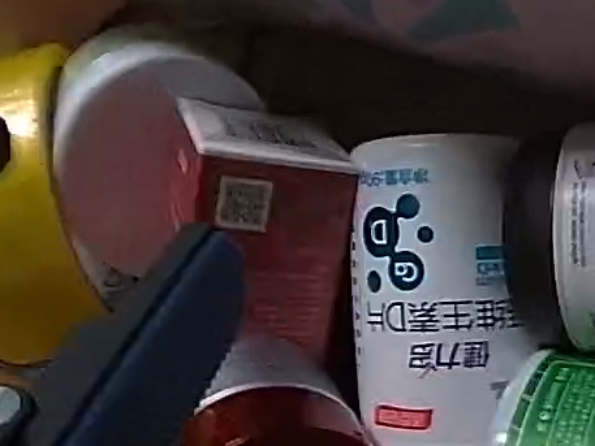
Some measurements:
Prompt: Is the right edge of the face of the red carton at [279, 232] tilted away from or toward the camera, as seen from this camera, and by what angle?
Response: Away by 11 degrees

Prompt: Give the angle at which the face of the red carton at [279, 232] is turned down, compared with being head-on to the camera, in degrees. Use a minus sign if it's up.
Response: 21

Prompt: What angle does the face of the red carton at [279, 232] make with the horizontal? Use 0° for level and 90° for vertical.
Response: 51 degrees

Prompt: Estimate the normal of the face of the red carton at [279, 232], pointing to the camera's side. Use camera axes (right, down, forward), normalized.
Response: (0.20, 0.34, -0.92)

